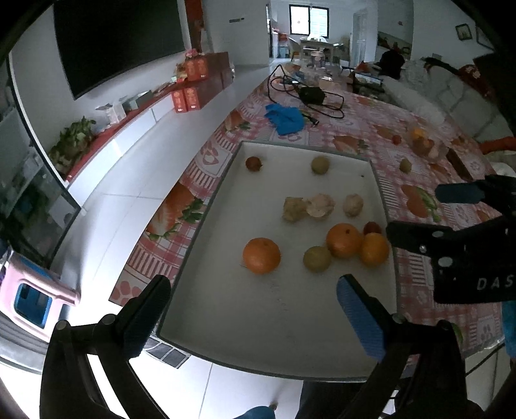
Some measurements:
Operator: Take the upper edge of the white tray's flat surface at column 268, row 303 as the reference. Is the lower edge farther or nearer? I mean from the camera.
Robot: nearer
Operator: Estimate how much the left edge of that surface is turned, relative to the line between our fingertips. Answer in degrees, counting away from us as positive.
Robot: 4
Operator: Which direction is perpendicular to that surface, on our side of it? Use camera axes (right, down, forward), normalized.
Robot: [-0.04, -0.65, -0.76]
